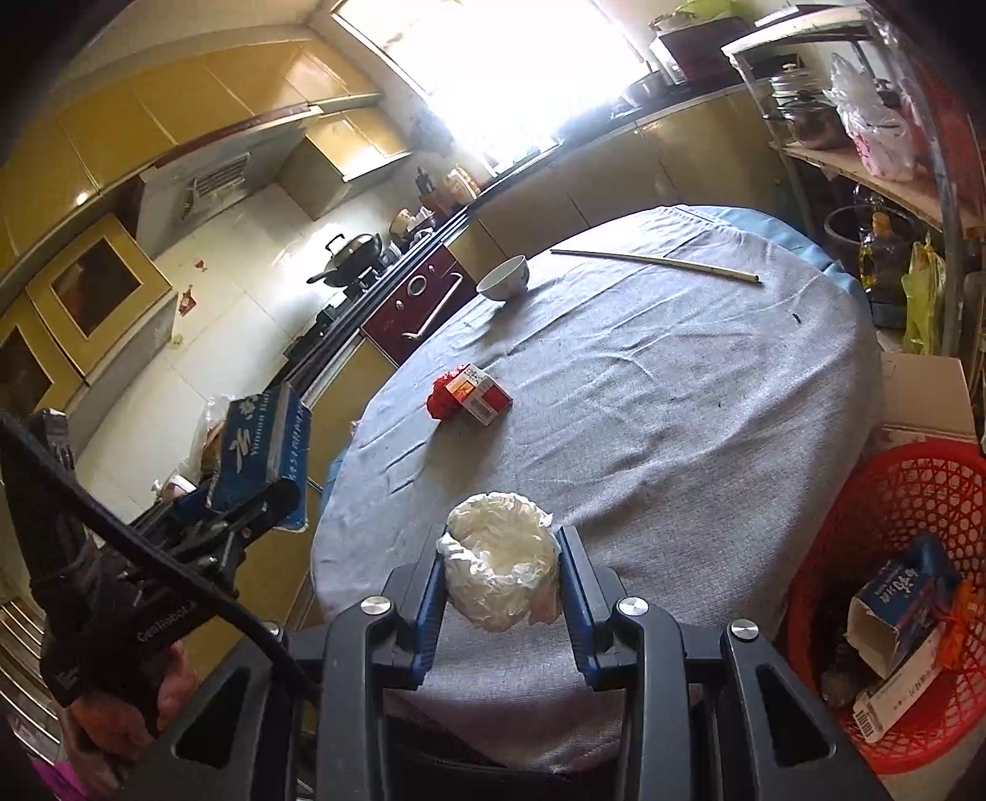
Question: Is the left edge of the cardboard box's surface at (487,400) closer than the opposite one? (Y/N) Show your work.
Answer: Normal (right, down, forward): x=0.31, y=0.29, z=-0.90
Result: Y

